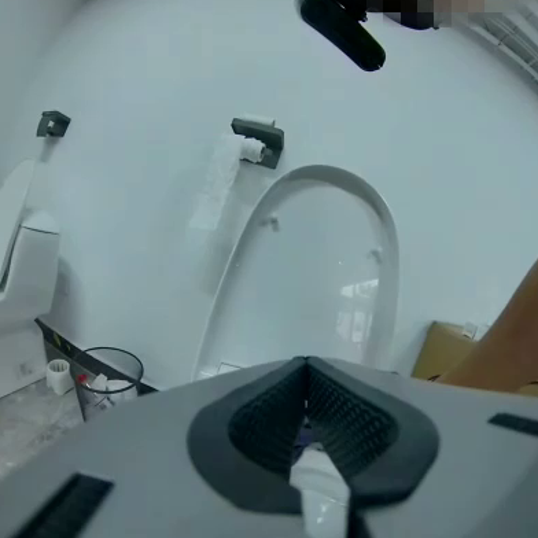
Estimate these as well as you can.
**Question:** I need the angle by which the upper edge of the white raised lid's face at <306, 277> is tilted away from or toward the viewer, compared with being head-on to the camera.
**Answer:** away by 1 deg

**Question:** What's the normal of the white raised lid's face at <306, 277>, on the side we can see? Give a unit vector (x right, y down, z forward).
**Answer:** (0.03, -0.05, -1.00)

